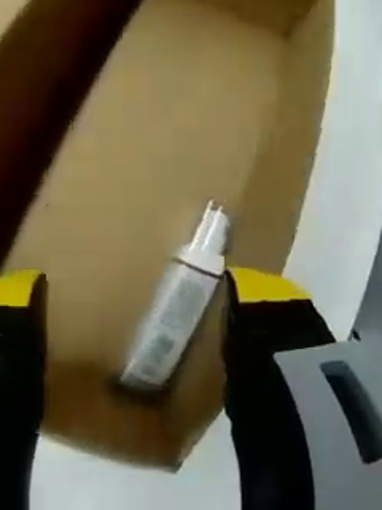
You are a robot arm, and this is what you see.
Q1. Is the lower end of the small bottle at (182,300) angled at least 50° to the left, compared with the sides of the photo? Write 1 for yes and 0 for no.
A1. 0

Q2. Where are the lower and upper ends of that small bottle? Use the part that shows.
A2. (135,390) and (222,205)

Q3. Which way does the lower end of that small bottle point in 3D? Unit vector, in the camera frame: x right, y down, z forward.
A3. [-0.38, 0.92, -0.10]

